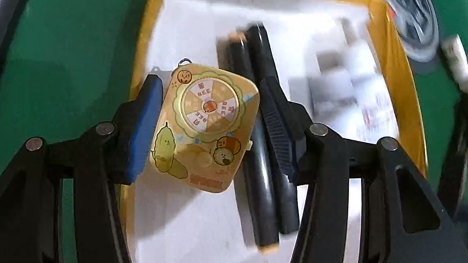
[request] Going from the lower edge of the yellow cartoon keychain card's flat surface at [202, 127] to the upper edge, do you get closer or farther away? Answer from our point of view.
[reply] Farther away.
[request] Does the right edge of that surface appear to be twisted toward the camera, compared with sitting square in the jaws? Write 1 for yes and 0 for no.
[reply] 1
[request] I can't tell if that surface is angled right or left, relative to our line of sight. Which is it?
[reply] Left.
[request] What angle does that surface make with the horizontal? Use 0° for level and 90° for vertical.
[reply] 25°.
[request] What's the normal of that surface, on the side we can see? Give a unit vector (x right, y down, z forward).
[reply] x=-0.12, y=-0.16, z=-0.98
